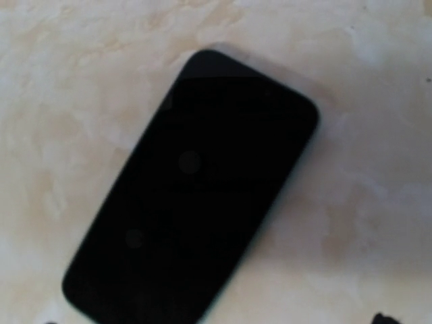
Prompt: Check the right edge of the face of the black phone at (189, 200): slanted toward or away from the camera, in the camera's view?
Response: toward

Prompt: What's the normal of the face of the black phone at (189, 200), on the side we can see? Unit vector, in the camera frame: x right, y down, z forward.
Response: (-0.15, -0.13, -0.98)

